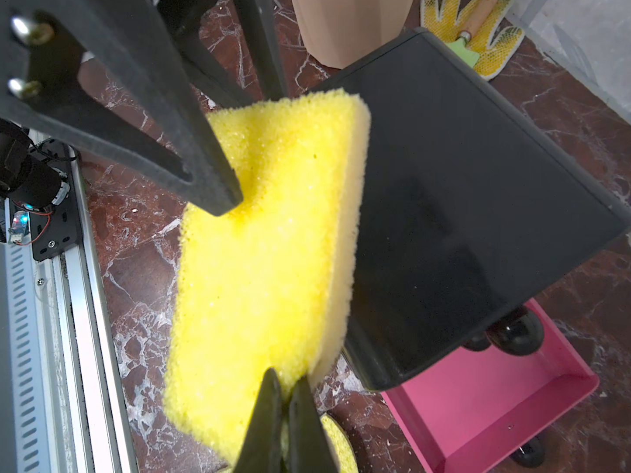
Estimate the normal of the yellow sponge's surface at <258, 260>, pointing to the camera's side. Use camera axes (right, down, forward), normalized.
(-0.47, -0.08, -0.88)
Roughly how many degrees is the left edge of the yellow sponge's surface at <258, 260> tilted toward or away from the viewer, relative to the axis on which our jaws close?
34 degrees away
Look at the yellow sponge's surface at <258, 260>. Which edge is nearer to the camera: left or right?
Right
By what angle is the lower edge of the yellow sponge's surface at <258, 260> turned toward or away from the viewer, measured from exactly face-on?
2 degrees toward
